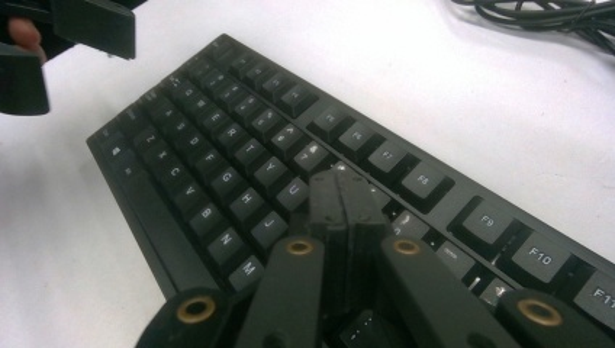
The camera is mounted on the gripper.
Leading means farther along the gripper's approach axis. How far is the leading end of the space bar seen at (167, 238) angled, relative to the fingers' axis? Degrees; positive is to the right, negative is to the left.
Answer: -42
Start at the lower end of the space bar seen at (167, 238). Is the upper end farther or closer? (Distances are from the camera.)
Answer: Farther.
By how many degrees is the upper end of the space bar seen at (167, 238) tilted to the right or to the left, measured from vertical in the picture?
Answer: 30° left.
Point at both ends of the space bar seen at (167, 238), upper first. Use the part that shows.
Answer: (132, 177) and (202, 298)
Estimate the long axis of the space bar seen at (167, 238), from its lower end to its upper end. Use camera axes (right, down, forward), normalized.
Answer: x=-0.63, y=-0.55, z=0.55
